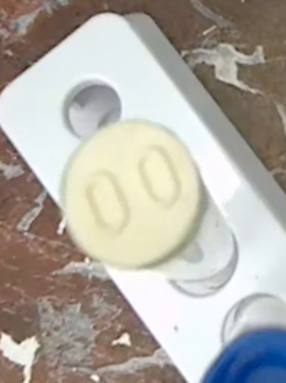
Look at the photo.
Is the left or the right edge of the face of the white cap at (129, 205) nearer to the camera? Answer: Right.
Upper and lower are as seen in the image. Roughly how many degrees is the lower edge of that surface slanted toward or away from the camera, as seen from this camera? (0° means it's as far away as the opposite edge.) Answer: Toward by 4 degrees.
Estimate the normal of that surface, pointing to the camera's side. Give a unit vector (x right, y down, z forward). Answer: (-0.15, -0.08, -0.99)
